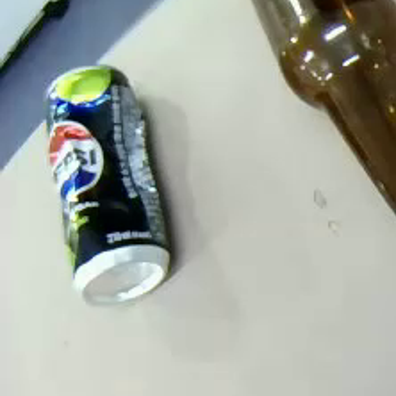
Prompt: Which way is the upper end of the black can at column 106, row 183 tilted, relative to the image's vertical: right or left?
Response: Left.

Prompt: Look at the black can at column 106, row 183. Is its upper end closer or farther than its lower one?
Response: Farther.

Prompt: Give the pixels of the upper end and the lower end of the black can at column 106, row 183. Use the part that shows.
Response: column 90, row 67 and column 130, row 298

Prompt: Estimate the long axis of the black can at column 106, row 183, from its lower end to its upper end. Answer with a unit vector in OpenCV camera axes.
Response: (-0.24, -0.88, 0.41)

